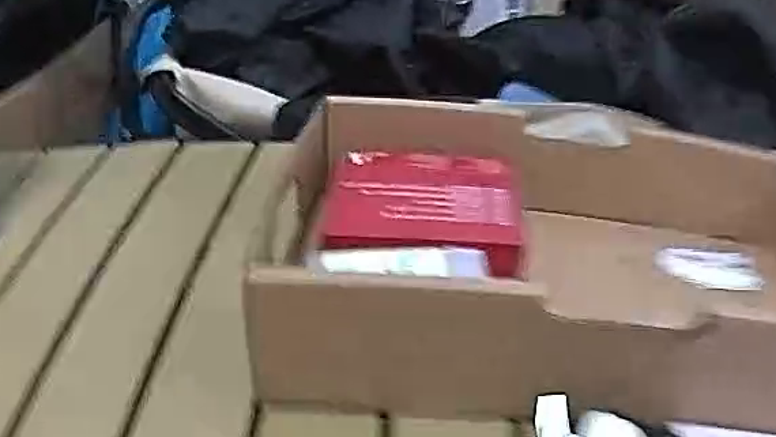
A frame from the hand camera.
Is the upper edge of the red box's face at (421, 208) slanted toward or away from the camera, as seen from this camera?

Away

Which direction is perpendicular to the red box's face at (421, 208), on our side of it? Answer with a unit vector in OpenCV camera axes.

x=0.05, y=-0.86, z=-0.51

